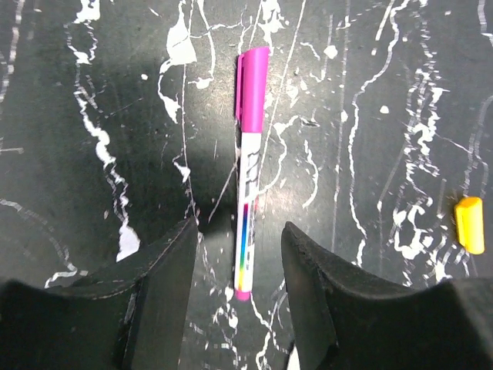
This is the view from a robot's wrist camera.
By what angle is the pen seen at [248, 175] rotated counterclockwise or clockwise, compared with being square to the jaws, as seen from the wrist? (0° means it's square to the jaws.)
2 degrees clockwise.
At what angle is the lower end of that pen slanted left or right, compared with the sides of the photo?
2 degrees left.
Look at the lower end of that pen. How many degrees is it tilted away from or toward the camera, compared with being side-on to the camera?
16 degrees away from the camera.
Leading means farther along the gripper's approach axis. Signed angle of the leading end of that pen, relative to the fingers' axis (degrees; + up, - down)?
56
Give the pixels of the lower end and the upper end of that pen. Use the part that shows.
[243, 300] and [253, 46]
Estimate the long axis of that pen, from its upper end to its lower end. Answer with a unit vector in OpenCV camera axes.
(-0.03, 0.96, 0.26)
